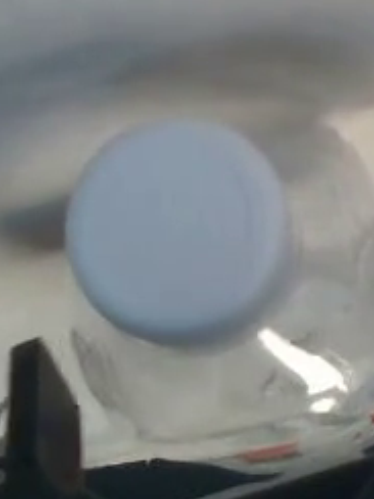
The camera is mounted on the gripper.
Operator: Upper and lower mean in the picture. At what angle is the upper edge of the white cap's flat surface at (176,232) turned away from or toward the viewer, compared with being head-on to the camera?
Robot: 4 deg away
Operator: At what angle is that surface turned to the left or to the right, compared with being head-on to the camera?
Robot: 9 deg left
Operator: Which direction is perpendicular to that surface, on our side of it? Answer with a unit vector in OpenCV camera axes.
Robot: (-0.15, -0.06, -0.99)
